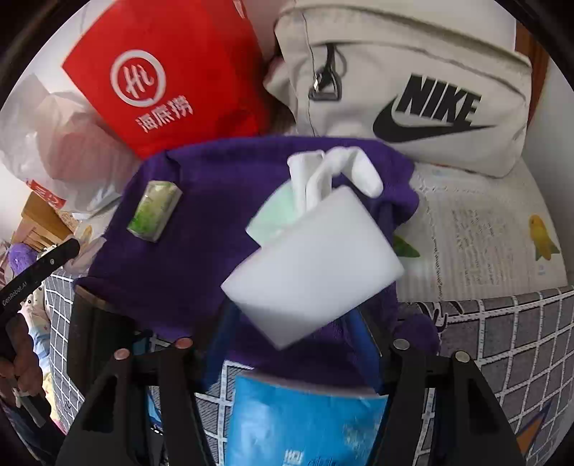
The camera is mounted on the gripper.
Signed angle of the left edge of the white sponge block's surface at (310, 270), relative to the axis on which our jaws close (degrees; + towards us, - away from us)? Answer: -7
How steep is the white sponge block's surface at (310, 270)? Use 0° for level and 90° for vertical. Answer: 28 deg
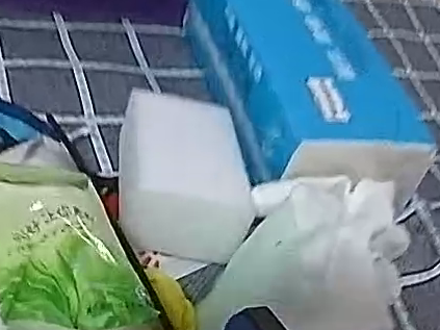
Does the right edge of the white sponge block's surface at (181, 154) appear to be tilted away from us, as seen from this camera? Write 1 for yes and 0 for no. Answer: 1
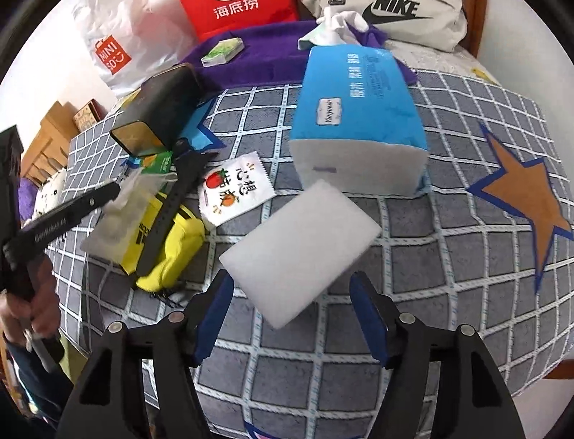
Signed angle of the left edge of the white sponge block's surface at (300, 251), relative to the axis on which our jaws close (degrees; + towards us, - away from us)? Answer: -6
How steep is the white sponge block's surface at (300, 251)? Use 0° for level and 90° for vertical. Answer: 3 deg
